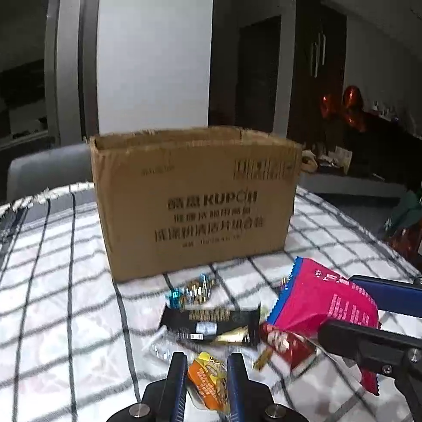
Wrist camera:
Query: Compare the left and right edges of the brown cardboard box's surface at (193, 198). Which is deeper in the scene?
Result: The right edge
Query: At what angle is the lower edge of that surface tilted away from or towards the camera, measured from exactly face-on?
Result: Away from the camera by 22 degrees
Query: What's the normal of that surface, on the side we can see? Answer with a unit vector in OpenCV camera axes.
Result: (0.39, 0.40, -0.83)
